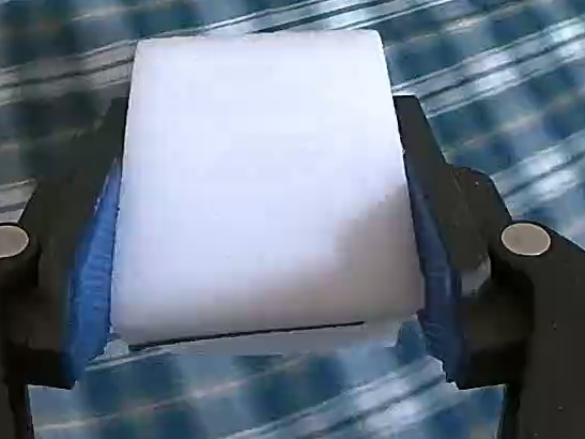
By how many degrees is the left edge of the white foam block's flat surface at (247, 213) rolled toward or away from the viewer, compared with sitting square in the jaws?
3° away from the viewer

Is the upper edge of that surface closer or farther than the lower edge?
Farther

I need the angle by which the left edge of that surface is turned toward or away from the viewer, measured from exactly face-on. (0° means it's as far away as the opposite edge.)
4° away from the viewer

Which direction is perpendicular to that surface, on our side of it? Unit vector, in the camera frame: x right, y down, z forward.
x=0.00, y=-0.34, z=-0.94

